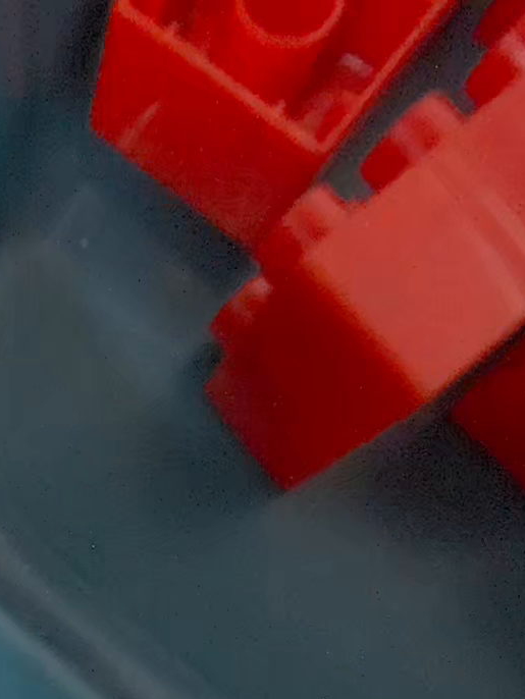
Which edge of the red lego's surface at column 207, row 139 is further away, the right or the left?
the left edge
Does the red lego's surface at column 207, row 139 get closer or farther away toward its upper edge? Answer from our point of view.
closer
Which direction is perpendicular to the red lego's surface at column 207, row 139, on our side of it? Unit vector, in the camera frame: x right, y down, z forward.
[-0.52, 0.66, -0.54]
